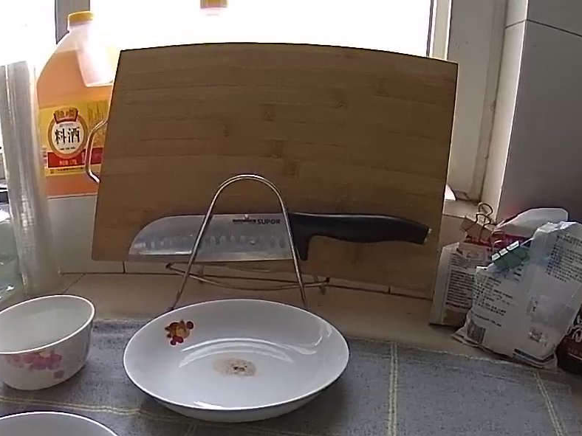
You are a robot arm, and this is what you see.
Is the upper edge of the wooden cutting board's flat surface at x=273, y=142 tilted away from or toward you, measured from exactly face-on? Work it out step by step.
Normal (right, down, forward): x=-0.17, y=-0.13, z=-0.98
Result: away
